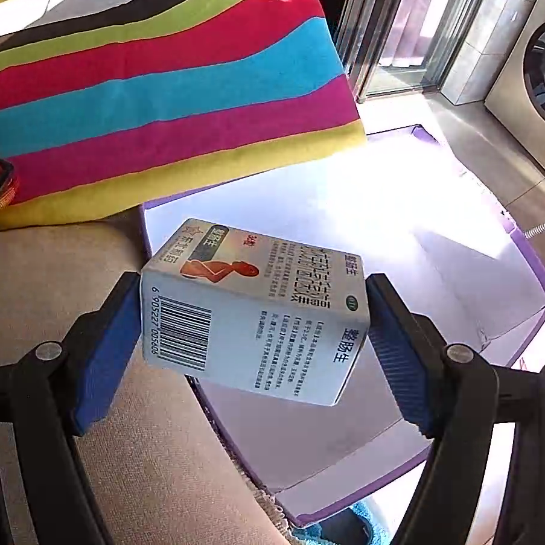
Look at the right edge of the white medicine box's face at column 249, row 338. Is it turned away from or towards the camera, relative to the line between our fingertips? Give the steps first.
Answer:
Normal (right, down, forward): (-0.12, 0.45, -0.89)
Line between the fingertips: (1.00, 0.00, 0.06)
Result: Towards
